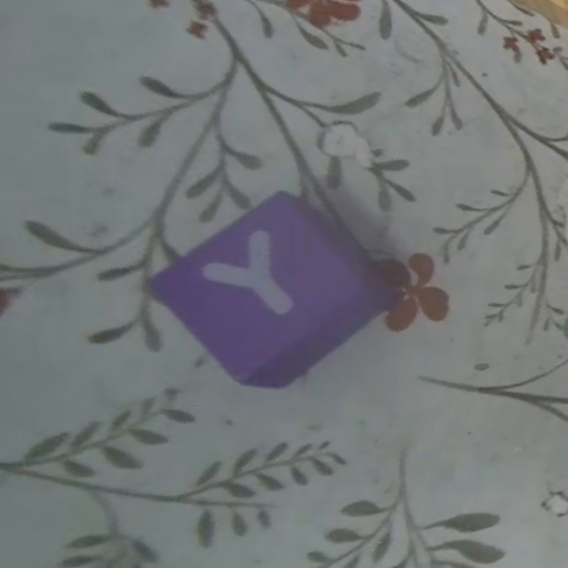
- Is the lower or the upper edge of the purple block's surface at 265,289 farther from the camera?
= the upper edge
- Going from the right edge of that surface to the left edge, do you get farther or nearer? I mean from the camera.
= farther
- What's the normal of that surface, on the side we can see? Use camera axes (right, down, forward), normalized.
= [-0.47, -0.20, -0.86]
